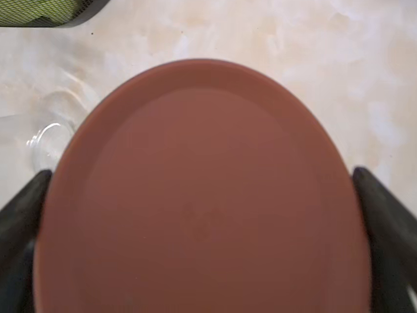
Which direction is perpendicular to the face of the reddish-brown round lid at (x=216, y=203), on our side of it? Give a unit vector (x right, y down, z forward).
(0.06, -0.07, -1.00)
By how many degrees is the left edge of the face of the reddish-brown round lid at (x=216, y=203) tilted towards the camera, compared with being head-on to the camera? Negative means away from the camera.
5
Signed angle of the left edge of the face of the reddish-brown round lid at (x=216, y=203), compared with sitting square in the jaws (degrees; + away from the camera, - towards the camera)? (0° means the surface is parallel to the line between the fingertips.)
-2
